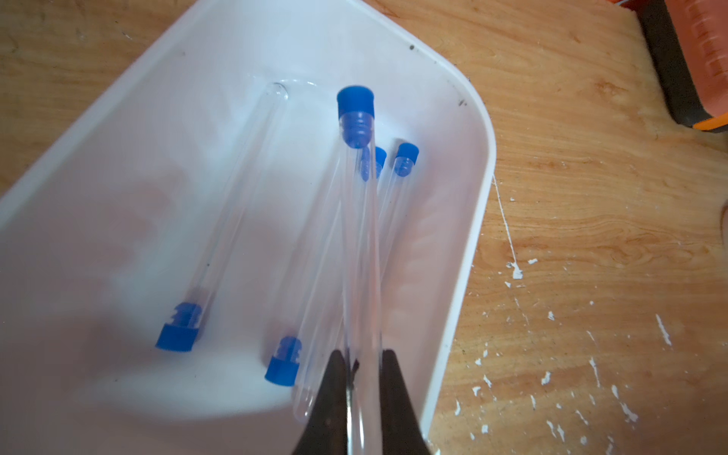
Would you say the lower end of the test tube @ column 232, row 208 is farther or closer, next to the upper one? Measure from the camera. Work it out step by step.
Ends: lower column 179, row 352; upper column 279, row 83
Axis, upper to lower (right, down, forward): (-0.19, 0.93, -0.31)
Result: Closer
